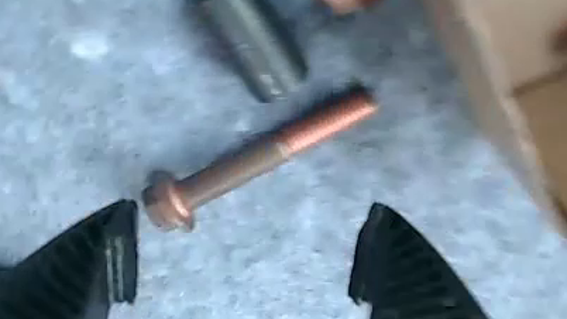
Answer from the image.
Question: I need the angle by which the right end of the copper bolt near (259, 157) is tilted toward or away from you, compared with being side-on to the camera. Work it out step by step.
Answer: Ends: right (371, 96); left (150, 218)
Axis, left to right (right, down, forward): [0.87, -0.48, -0.12]
Result: 9° toward me

